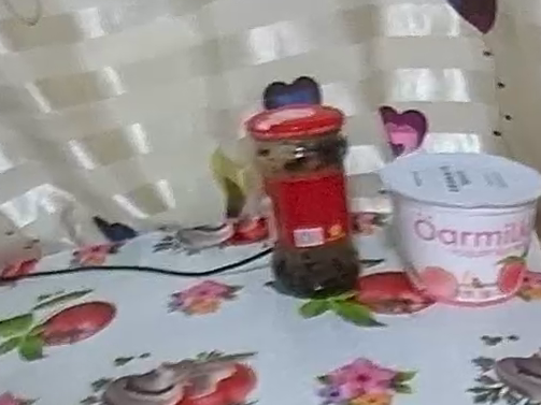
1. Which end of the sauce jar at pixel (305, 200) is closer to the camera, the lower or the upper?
upper
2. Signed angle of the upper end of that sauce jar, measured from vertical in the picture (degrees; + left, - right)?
7
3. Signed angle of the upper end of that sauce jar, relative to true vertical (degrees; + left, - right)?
-2
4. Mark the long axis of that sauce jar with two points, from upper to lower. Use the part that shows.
(293, 105) and (315, 296)
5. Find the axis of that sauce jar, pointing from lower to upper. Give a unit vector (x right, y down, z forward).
[-0.12, -0.93, -0.35]
